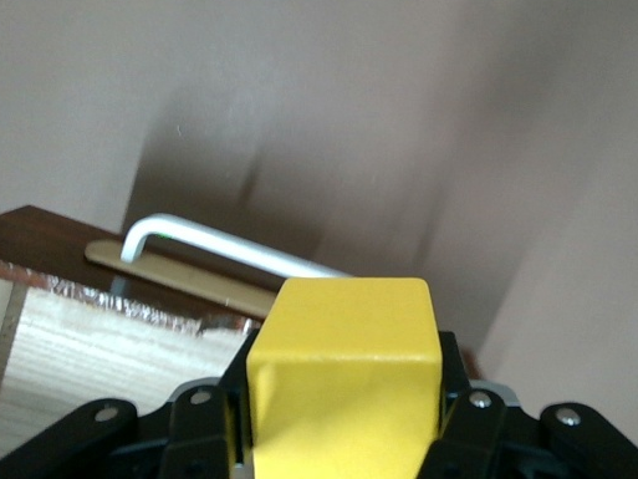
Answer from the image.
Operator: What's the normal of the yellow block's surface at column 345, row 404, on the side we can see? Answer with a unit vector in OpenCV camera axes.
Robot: (-0.07, 0.23, -0.97)
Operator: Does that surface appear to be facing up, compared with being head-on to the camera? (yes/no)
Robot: no
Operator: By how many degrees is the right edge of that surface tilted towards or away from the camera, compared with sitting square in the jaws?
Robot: away from the camera by 3°
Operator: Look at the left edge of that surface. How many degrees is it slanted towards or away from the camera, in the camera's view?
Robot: away from the camera by 1°
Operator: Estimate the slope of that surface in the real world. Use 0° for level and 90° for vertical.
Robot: 7°
